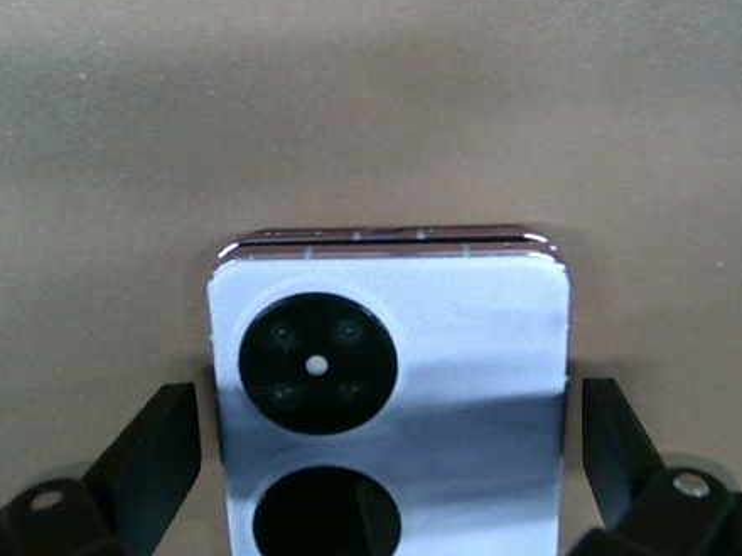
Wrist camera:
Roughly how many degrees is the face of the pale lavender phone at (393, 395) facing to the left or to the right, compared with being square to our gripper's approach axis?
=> 1 degree right
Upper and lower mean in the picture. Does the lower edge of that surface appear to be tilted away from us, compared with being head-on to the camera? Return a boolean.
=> true
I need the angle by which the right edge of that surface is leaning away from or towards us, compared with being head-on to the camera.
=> 1 degree towards
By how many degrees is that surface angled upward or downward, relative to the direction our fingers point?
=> 5 degrees down
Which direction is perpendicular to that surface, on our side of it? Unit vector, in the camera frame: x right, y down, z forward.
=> [-0.06, 0.38, -0.92]
